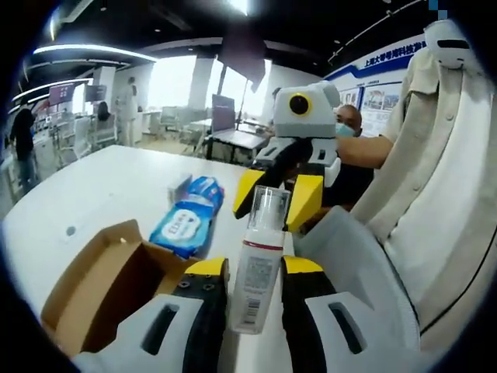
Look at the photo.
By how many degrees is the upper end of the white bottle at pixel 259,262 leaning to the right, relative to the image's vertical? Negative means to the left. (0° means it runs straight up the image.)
11
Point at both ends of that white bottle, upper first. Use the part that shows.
272,188 and 244,333
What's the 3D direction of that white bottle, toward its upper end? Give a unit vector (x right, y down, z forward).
(0.18, -0.97, 0.17)
